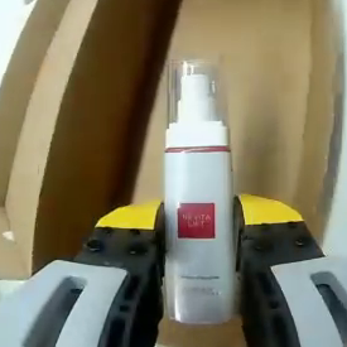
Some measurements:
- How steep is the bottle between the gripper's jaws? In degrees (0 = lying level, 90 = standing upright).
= 4°.
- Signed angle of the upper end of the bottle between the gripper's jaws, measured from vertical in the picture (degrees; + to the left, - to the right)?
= 3
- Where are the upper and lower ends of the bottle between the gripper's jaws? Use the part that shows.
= (191,61) and (205,324)
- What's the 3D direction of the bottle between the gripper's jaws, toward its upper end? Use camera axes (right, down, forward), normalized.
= [-0.03, -0.99, 0.10]
